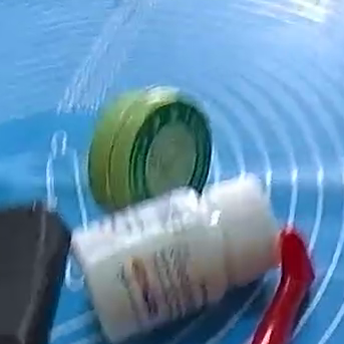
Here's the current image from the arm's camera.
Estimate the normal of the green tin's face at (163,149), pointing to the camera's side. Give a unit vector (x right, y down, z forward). [0.77, 0.12, -0.63]
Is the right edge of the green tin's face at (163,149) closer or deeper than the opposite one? Deeper.
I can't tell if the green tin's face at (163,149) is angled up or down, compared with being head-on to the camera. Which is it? Down.
